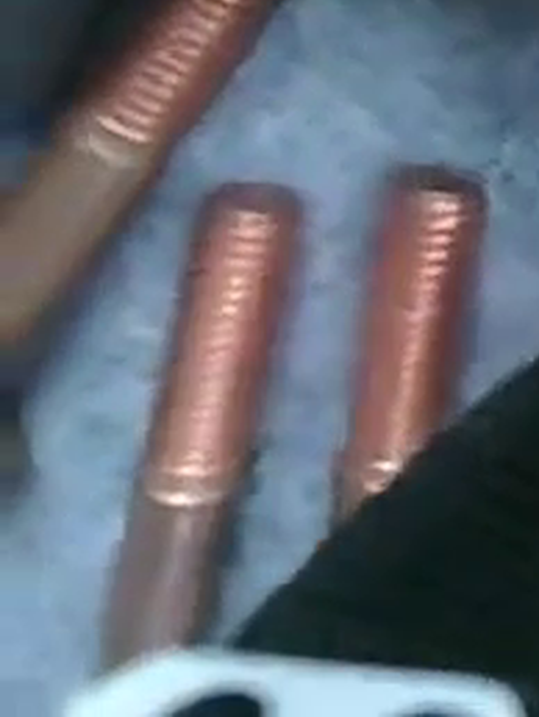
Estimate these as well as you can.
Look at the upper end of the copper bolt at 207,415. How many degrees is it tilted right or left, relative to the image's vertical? Right by 13 degrees.
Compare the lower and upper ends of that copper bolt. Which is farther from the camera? The lower end.
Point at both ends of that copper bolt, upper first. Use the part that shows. 263,185 and 148,670
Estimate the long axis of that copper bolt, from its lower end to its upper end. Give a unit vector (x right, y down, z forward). x=0.16, y=-0.89, z=-0.42
